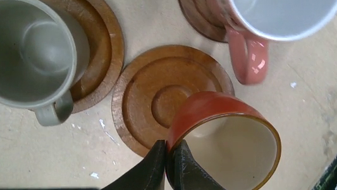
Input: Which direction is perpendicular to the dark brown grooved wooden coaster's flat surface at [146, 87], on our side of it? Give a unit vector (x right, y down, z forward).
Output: (0.10, 0.25, -0.96)
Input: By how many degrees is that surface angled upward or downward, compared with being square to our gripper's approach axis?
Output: Upward by 31 degrees
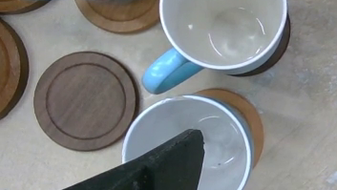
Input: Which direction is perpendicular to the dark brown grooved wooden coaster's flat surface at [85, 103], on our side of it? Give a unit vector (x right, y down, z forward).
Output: (-0.27, -0.03, -0.96)
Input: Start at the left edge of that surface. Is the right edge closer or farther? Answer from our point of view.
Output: Closer
